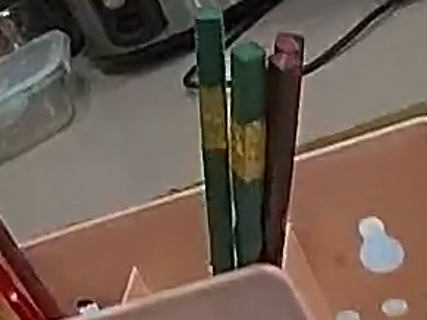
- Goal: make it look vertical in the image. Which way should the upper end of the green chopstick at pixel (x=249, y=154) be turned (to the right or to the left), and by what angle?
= 0°
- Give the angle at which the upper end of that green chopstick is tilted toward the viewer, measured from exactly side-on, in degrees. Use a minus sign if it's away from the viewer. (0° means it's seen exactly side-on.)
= 41
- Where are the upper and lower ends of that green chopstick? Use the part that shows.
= (x=249, y=41) and (x=249, y=266)
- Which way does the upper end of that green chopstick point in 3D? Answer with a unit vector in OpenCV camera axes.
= (-0.03, -0.76, -0.66)
